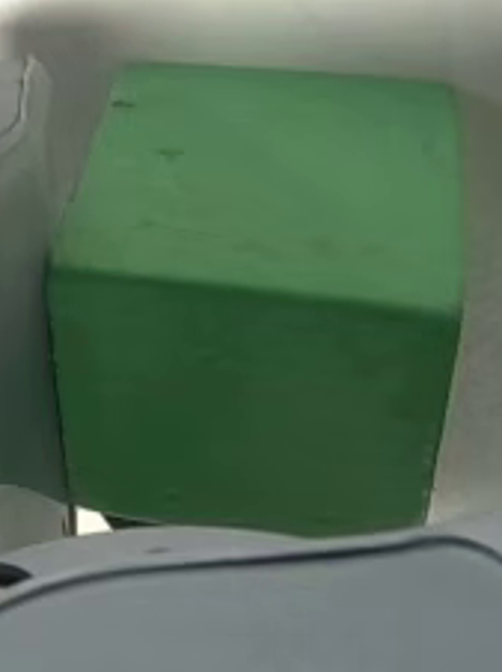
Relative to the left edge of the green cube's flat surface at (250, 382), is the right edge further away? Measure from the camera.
no
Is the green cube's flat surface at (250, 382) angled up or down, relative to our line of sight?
down
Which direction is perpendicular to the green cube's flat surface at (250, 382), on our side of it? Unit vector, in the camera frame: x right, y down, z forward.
(-0.11, 0.60, -0.79)
